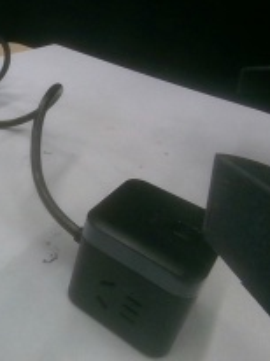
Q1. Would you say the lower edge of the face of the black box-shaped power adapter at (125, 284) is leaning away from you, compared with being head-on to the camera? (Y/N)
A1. Y

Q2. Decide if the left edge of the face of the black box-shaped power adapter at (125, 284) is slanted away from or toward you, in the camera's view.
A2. Away from me.

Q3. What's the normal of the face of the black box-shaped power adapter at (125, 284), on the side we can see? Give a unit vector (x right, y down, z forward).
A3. (-0.40, 0.36, -0.84)

